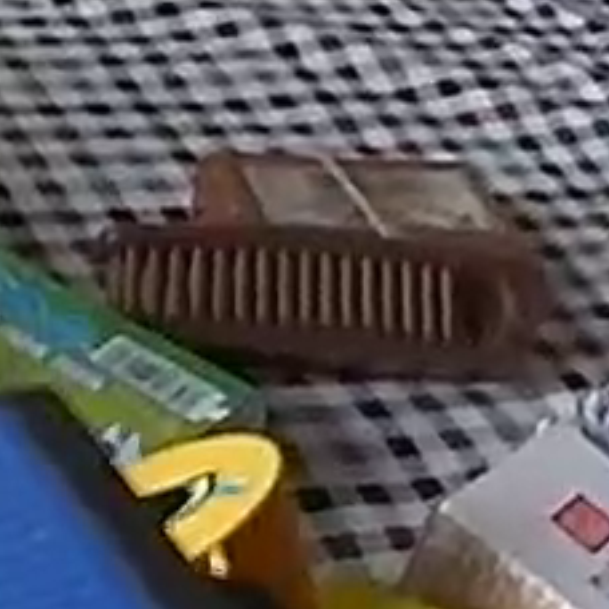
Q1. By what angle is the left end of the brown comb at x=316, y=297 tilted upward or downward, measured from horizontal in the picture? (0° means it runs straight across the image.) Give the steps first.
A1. Ends: left x=93, y=273; right x=536, y=318
Result: up by 6°

